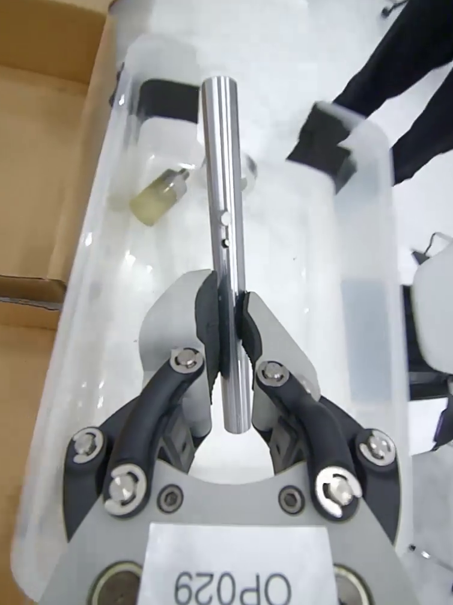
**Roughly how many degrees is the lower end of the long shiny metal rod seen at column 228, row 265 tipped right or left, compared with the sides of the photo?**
2 degrees right

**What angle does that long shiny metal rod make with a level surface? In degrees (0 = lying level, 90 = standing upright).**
21 degrees

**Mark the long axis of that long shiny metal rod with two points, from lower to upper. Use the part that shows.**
column 235, row 433 and column 221, row 76

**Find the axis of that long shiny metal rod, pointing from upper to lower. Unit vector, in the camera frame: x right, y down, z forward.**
x=0.04, y=0.98, z=0.18

